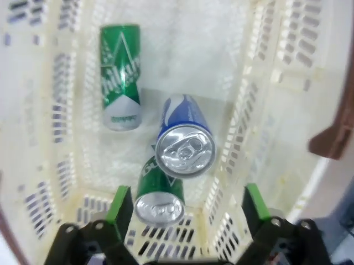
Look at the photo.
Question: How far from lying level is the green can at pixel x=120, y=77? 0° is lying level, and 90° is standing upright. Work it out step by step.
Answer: Ends: lower x=120, y=130; upper x=123, y=24
Axis, upper to lower (right, down, forward): (-0.08, 0.93, 0.36)
Up: (0.01, 0.36, -0.93)
Result: 0°

